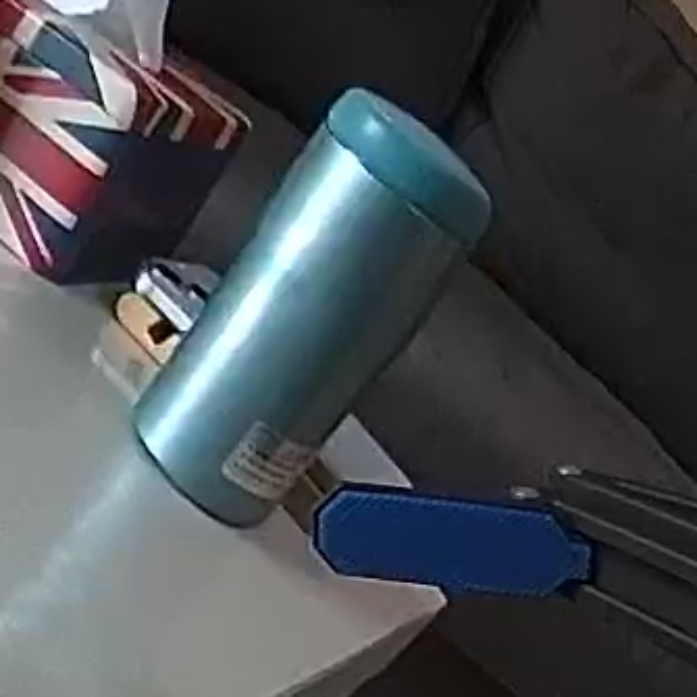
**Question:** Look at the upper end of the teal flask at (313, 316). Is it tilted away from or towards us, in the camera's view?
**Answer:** towards

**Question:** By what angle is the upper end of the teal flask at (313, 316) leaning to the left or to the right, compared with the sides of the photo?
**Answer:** 35° right

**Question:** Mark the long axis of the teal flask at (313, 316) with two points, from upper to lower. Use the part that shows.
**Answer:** (435, 133) and (181, 495)

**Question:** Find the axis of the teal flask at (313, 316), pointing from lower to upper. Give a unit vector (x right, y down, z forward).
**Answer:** [0.61, -0.74, -0.27]

